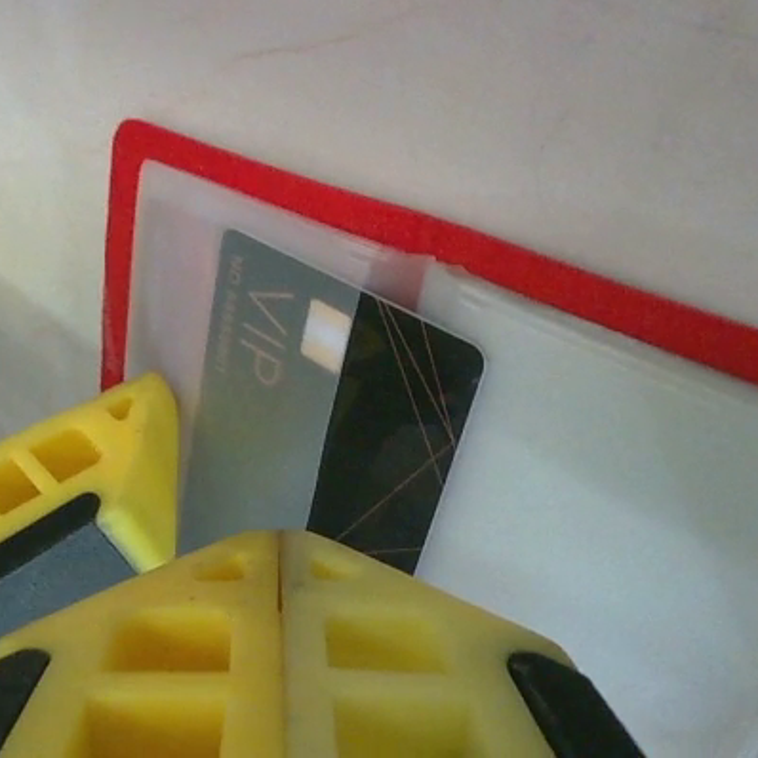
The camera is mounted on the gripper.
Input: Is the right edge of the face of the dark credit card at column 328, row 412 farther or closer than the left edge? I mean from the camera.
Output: Closer
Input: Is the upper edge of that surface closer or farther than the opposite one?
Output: Closer
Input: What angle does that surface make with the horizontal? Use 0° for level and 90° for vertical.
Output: 1 degree
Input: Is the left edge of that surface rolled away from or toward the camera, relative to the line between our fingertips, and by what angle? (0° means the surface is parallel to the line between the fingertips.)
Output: Away by 40 degrees
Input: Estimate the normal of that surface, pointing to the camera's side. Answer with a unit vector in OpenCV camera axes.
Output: x=-0.54, y=0.28, z=-0.80
